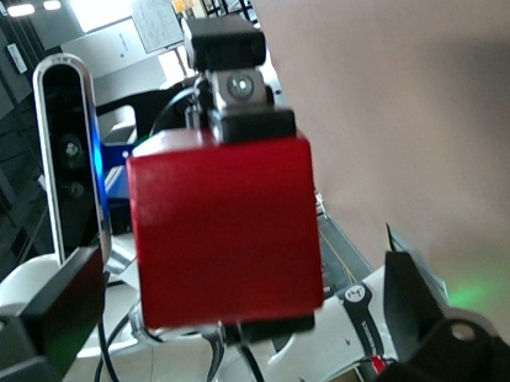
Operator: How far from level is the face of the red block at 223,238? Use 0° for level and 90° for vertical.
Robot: 82 degrees.
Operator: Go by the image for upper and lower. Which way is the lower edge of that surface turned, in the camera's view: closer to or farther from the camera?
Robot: Farther.
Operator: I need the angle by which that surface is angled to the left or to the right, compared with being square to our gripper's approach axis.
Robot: Right by 3 degrees.
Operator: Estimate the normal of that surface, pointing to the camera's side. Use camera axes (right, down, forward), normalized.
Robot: (0.01, 0.26, -0.97)
